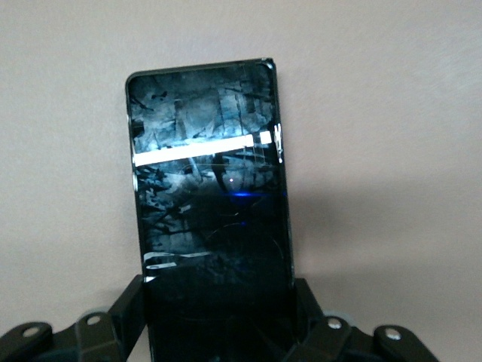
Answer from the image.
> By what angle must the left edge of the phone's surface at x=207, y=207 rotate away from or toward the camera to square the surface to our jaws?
Turn it 1° toward the camera.
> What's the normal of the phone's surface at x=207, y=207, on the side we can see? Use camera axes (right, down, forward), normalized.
[-0.01, 0.02, -1.00]
